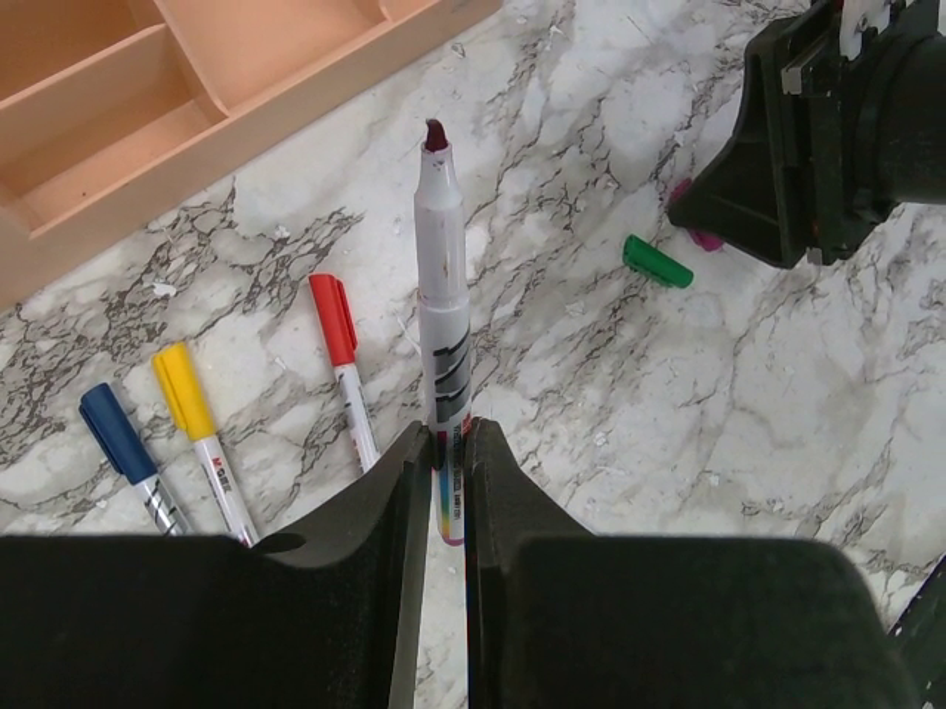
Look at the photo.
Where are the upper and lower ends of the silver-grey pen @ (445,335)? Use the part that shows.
(436,118) and (454,545)
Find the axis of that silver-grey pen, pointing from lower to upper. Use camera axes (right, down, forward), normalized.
x=0.00, y=-0.77, z=-0.64
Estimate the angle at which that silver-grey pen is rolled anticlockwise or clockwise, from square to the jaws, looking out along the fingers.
0 degrees
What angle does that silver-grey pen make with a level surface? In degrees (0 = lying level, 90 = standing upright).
43 degrees
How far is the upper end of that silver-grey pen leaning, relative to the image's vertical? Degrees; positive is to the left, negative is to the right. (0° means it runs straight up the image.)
2
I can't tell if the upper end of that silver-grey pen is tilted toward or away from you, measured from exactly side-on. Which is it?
toward me
